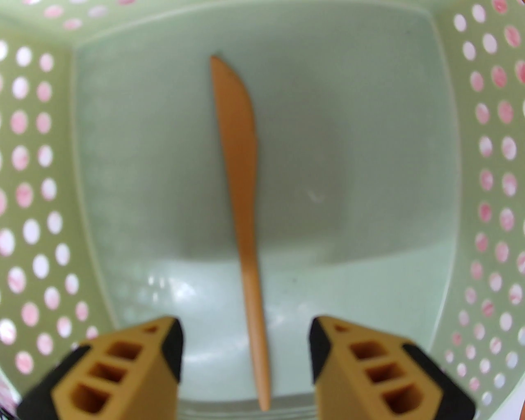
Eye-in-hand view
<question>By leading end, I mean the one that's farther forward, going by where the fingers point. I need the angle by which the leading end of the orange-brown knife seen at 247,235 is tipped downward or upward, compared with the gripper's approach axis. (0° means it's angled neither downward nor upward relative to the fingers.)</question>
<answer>upward by 72°</answer>
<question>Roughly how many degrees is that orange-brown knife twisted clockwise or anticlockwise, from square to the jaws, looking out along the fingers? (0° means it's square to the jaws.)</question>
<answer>anticlockwise by 5°</answer>
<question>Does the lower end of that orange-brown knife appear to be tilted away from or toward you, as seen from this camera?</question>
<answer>away from me</answer>
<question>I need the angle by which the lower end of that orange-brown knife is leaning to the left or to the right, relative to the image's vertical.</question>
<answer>to the right by 6°</answer>
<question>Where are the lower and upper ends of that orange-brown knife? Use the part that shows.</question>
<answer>266,410 and 229,53</answer>
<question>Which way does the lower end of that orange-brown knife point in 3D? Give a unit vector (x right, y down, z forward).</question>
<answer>x=0.09, y=0.97, z=0.21</answer>
